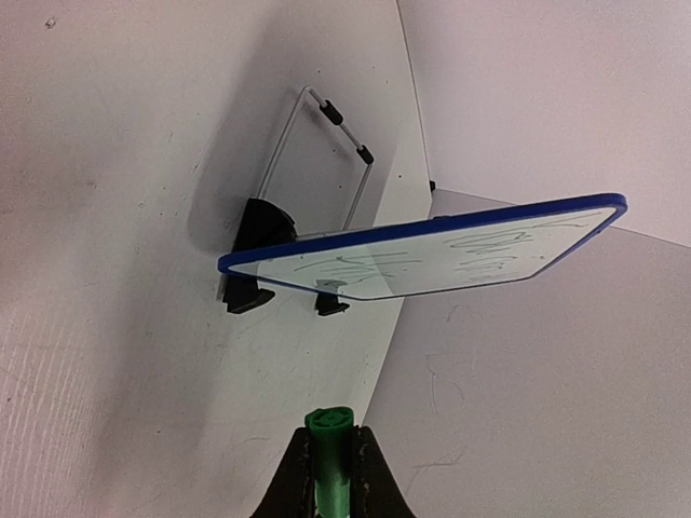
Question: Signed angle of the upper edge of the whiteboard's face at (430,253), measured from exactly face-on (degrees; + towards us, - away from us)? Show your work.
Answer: Normal (right, down, forward): (0.07, 0.97, -0.21)
Result: 78

